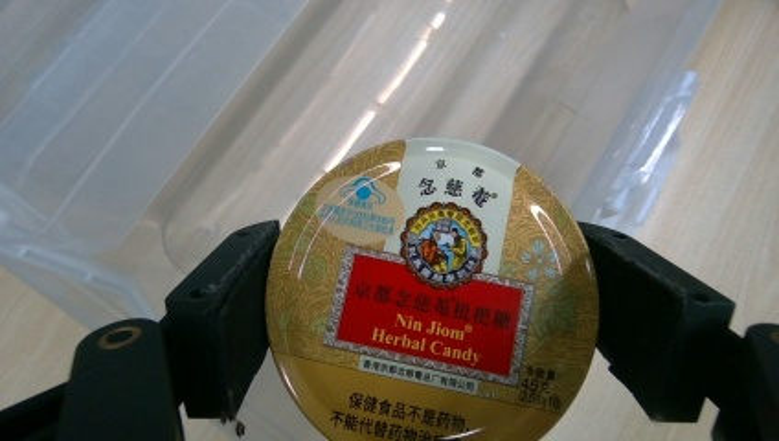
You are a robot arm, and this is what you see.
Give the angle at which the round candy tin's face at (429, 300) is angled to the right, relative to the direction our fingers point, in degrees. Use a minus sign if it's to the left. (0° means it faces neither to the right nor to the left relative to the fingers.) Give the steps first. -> Normal (right, down, forward): x=-0.02, y=-0.08, z=-1.00
Fingers: x=0.00, y=-0.30, z=0.95
Result: -1
